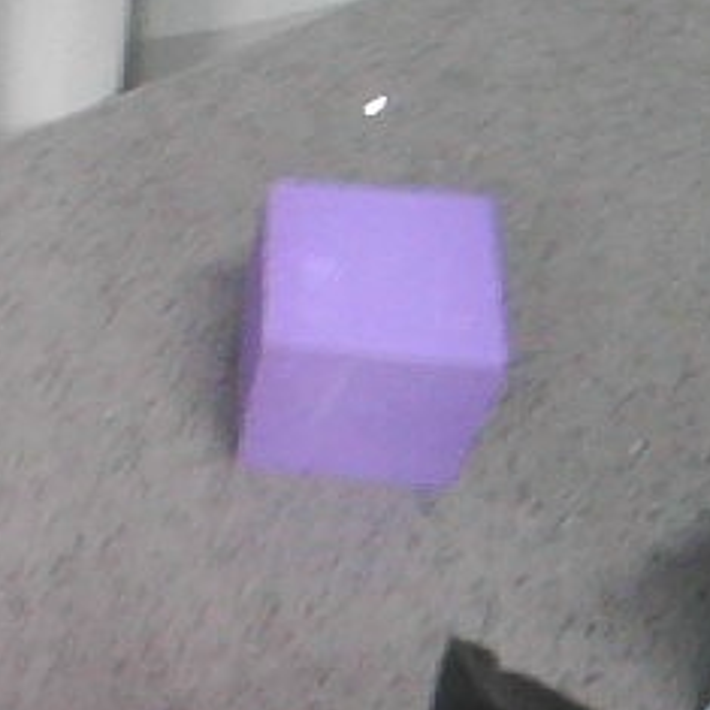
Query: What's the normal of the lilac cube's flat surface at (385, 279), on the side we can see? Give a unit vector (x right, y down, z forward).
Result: (0.20, -0.61, -0.77)
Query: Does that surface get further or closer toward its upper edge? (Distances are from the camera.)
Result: further
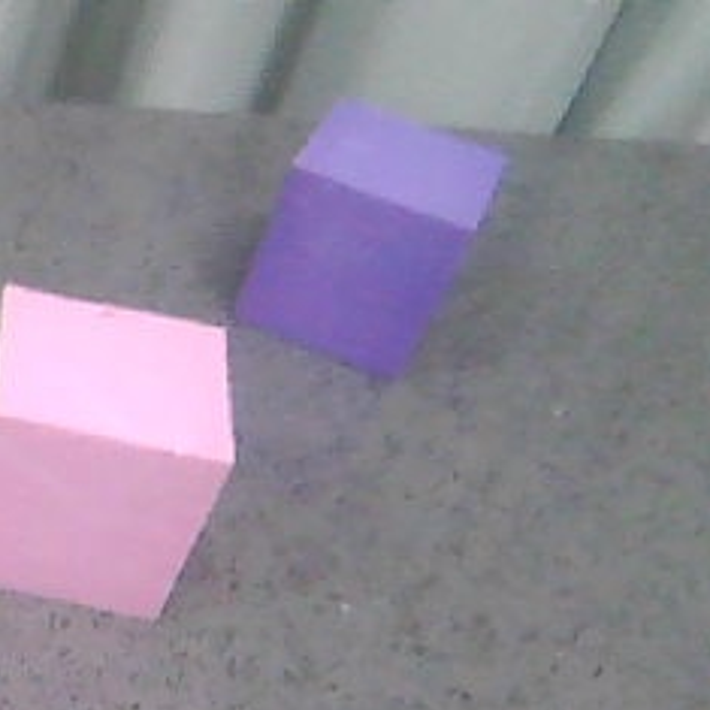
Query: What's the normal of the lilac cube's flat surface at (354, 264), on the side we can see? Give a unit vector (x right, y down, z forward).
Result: (-0.22, 0.45, -0.86)
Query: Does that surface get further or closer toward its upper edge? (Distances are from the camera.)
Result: closer
